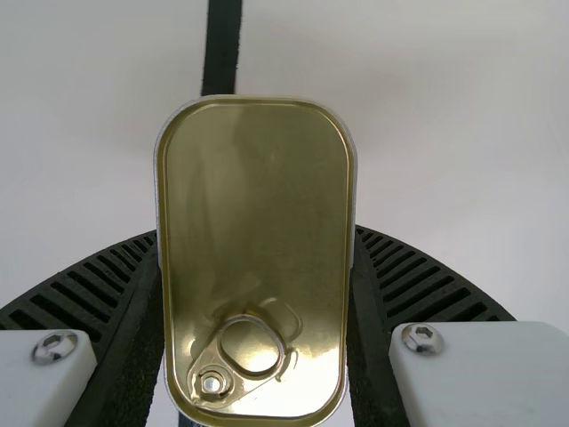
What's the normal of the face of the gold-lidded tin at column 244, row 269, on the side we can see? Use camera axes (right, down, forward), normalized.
(0.00, 0.07, -1.00)
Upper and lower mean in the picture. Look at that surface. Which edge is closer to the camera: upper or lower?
The upper edge
